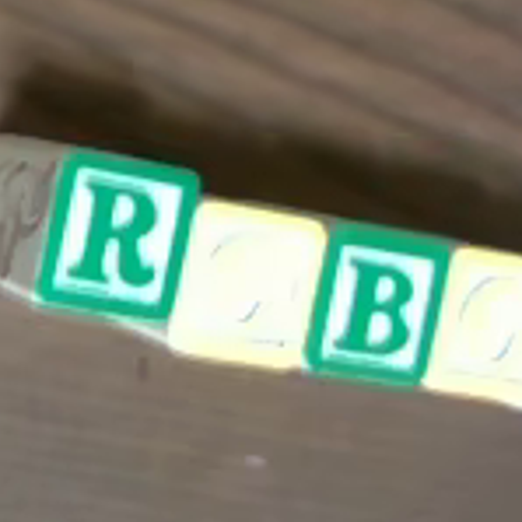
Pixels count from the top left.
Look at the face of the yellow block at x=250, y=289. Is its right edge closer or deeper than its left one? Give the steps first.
Normal (right, down, forward): (0.61, 0.19, -0.77)
Result: deeper

